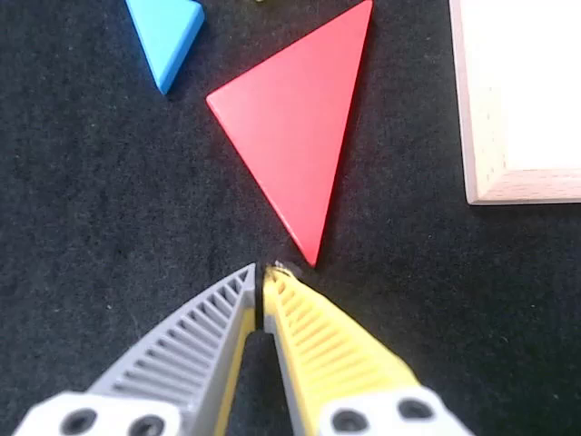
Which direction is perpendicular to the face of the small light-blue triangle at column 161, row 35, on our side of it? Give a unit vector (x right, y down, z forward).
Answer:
[-0.01, -0.04, -1.00]
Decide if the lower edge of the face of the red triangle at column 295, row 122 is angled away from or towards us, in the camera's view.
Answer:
towards us
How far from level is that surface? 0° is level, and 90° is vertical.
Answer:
2 degrees
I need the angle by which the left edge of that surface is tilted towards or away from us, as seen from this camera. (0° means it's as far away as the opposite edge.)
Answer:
1 degree towards us
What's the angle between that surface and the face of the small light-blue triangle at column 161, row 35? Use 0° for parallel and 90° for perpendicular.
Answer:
4 degrees
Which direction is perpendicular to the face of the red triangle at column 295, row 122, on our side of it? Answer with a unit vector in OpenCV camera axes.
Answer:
[0.00, -0.11, -0.99]
